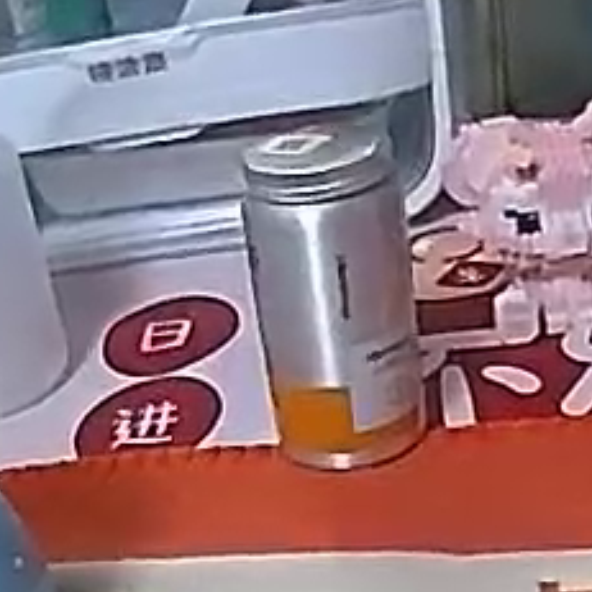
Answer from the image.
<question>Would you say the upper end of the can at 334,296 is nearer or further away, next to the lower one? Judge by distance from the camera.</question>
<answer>Nearer</answer>
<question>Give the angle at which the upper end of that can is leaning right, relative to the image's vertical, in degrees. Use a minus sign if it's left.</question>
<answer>-7</answer>
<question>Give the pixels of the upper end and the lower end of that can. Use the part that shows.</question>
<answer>313,125 and 356,467</answer>
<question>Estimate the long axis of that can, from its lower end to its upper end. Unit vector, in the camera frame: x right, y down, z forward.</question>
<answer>[-0.14, -0.93, -0.35]</answer>
